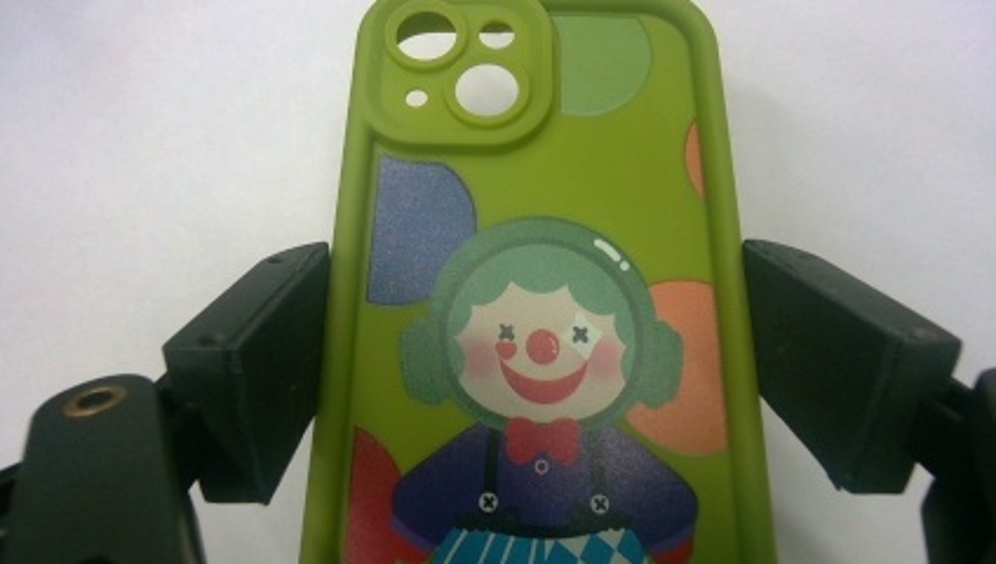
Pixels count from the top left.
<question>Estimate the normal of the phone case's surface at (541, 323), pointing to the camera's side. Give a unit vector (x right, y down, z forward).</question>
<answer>x=-0.03, y=-0.23, z=-0.97</answer>
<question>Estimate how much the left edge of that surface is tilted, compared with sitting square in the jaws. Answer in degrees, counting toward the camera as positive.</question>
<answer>-2</answer>
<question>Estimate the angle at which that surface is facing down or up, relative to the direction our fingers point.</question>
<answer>up by 31 degrees</answer>
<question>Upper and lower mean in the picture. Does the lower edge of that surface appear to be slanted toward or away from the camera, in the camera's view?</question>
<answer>toward the camera</answer>
